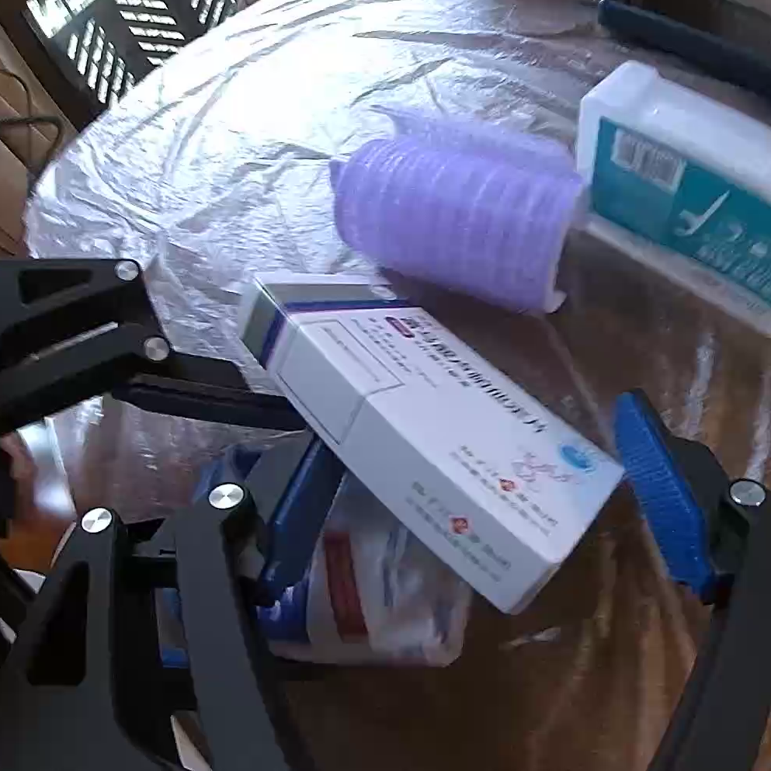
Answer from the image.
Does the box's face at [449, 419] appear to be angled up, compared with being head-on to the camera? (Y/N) Y
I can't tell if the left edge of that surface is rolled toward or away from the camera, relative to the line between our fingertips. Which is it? Toward the camera
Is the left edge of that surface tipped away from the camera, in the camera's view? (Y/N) N
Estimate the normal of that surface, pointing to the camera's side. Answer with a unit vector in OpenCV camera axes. x=0.32, y=-0.74, z=-0.59
